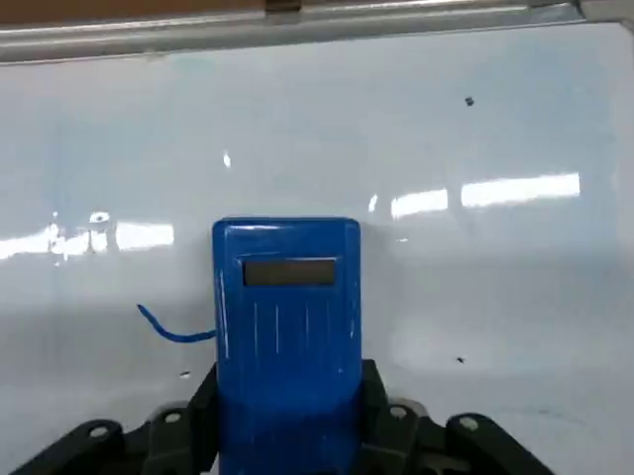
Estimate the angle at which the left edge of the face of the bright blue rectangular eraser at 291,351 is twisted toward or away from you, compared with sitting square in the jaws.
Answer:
Toward me by 3 degrees
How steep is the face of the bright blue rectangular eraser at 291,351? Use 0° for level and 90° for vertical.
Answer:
7 degrees
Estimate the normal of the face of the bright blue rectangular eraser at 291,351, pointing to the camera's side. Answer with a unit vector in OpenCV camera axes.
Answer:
(0.05, 0.04, -1.00)
